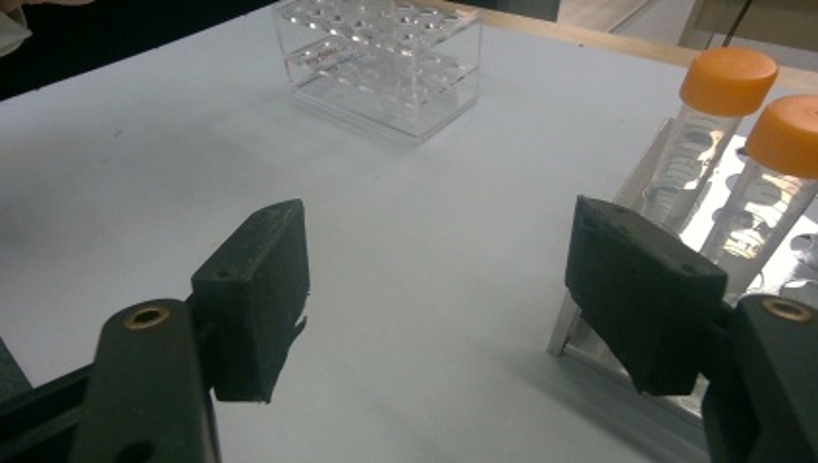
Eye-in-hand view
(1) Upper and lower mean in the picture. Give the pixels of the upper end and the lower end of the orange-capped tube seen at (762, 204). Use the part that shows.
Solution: (806, 97) and (724, 300)
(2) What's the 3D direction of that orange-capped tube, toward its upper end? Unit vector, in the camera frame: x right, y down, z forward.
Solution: x=-0.27, y=-0.69, z=-0.67
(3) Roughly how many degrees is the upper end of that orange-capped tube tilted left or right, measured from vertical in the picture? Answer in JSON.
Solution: {"direction": "right", "degrees": 22}
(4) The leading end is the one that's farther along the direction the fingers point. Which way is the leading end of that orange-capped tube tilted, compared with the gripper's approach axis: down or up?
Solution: down
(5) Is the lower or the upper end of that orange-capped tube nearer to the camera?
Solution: the upper end
